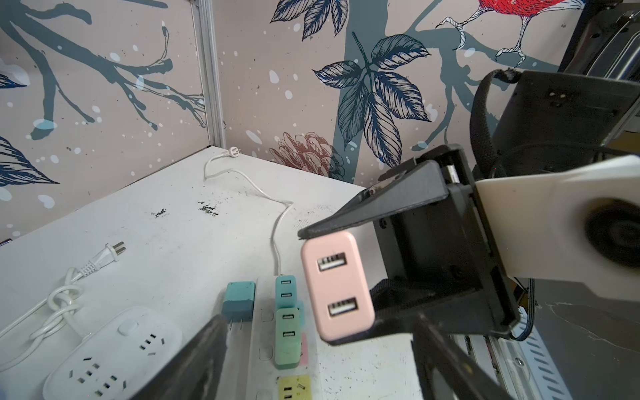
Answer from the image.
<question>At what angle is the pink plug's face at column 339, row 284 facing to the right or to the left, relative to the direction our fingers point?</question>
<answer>right by 1 degree</answer>
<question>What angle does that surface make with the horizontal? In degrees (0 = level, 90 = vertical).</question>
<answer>49 degrees</answer>
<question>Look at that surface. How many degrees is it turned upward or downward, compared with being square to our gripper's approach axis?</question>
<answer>up by 36 degrees</answer>
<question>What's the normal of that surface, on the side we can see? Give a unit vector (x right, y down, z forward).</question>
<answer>[0.03, -0.14, -0.99]</answer>
